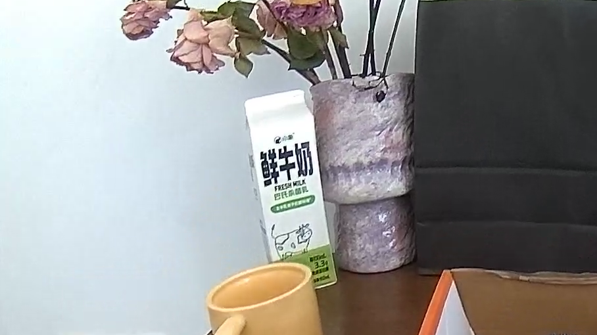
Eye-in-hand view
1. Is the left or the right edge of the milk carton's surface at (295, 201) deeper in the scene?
right
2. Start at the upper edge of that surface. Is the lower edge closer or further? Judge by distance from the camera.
further
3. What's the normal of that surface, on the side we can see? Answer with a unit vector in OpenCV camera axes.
[0.19, 0.08, -0.98]
